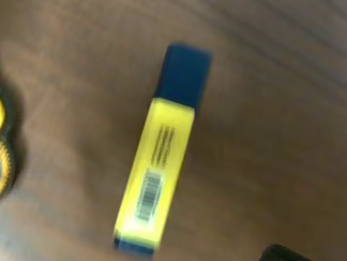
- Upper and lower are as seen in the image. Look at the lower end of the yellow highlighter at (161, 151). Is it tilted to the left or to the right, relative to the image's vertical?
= left
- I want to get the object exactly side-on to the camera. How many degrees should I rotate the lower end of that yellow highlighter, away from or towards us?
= turn it 7 deg away from us
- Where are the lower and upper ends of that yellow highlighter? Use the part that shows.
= (132, 254) and (191, 46)
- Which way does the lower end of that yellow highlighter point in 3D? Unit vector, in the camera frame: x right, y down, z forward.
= [-0.26, 0.95, -0.17]
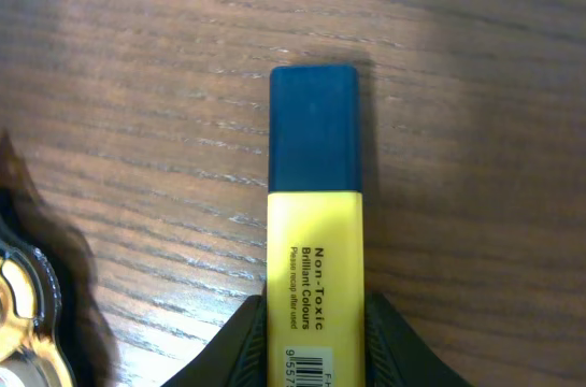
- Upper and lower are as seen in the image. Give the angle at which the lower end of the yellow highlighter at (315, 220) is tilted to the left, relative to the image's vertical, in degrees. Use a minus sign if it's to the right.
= 0
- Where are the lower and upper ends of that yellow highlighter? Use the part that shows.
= (315, 386) and (315, 65)
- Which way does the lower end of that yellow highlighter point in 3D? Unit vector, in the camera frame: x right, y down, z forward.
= [-0.01, 0.99, -0.10]
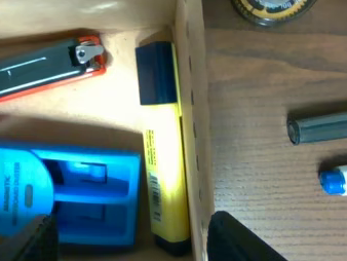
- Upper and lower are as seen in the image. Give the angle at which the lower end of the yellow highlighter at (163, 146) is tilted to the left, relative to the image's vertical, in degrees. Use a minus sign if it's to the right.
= -5
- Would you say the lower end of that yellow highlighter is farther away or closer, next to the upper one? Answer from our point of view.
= farther away
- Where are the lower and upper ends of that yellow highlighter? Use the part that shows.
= (173, 255) and (155, 42)
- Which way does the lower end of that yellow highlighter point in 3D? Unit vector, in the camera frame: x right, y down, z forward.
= [0.08, 0.99, 0.09]
